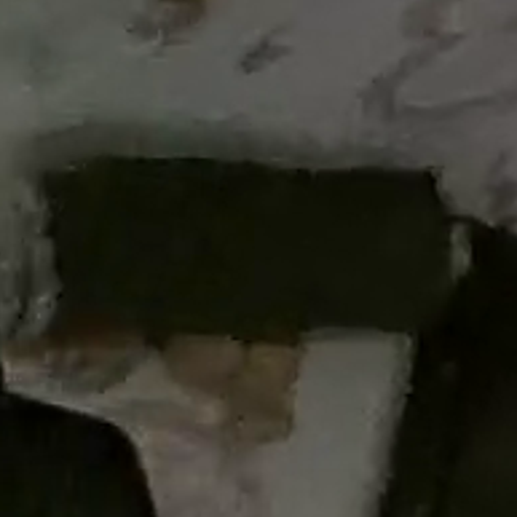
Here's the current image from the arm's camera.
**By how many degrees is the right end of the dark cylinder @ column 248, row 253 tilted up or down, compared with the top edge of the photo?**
Down by 1 deg

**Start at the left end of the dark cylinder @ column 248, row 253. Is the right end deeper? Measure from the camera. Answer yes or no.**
Yes

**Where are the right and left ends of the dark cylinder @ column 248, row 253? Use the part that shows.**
column 463, row 253 and column 32, row 248

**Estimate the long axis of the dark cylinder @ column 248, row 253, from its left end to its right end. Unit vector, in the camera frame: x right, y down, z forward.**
(0.89, 0.02, 0.45)

